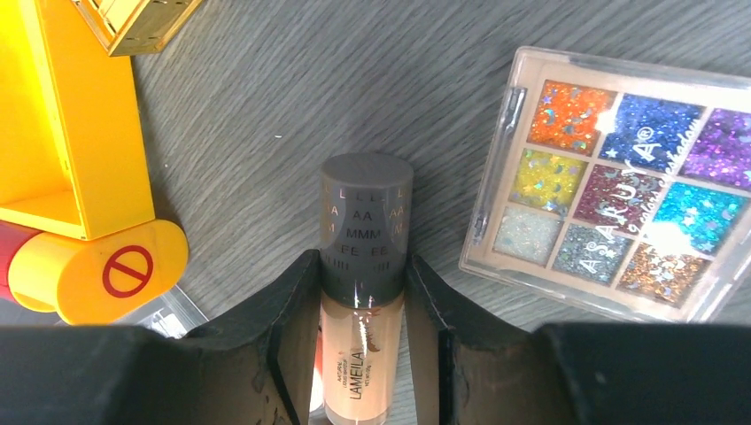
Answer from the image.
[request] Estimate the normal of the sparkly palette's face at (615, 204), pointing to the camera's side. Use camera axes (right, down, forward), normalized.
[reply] x=-0.38, y=0.42, z=-0.82
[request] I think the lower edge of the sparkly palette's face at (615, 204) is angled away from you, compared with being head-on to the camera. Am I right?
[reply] yes
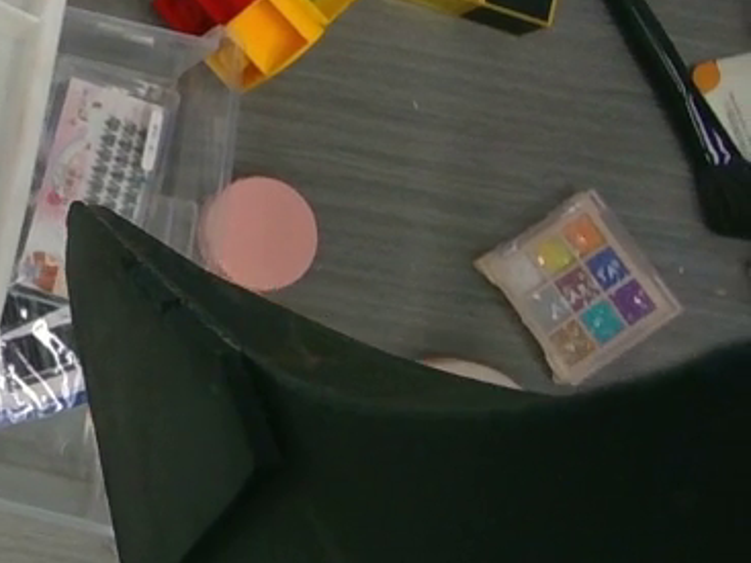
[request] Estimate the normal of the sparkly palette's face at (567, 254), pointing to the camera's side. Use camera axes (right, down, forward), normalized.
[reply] x=0.50, y=-0.01, z=-0.87
